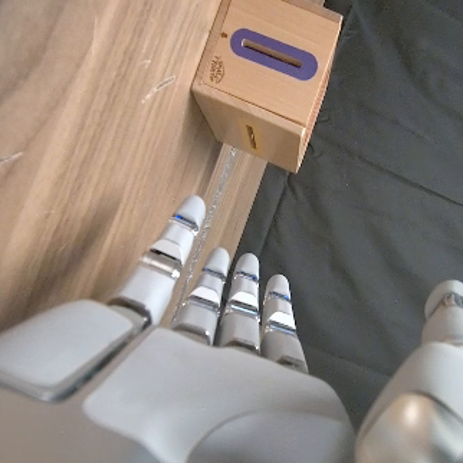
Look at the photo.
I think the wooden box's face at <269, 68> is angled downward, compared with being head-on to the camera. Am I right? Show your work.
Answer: Normal (right, down, forward): [-0.10, -0.11, -0.99]
Result: no
